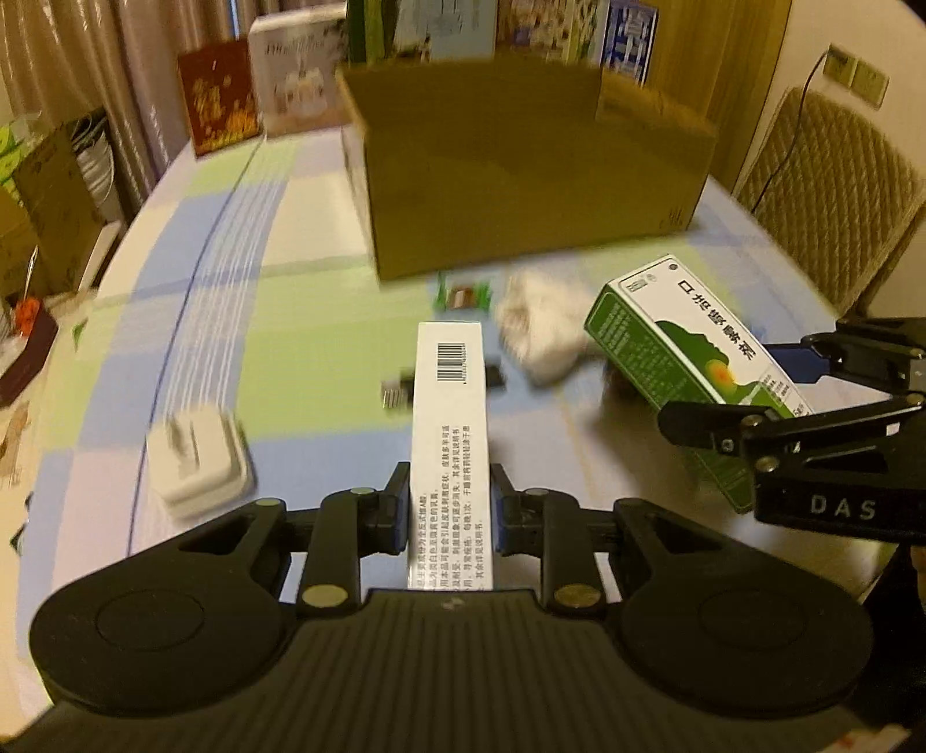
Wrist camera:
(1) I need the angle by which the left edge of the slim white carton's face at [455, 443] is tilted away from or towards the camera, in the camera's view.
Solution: Towards the camera by 1°.
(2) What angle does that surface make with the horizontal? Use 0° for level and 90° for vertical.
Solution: 2°.
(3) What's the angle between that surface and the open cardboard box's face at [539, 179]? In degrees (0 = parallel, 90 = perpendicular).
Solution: 88°.
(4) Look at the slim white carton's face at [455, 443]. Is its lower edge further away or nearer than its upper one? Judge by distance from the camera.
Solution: Nearer.
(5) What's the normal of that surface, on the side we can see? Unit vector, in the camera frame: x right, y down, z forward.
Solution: x=0.03, y=-0.60, z=-0.80
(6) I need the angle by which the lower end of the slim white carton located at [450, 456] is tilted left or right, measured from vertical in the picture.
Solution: 0°.
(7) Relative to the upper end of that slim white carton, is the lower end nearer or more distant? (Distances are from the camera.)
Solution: Nearer.
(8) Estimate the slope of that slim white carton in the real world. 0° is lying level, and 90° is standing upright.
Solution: 1°.
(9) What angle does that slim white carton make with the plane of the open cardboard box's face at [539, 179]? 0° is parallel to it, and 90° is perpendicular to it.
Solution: 72°.
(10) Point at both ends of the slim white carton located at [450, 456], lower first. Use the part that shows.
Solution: [451, 590] and [450, 321]
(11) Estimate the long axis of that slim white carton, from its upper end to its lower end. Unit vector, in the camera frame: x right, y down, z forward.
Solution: x=0.02, y=0.80, z=-0.60
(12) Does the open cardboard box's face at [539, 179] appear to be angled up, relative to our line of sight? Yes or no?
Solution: No.
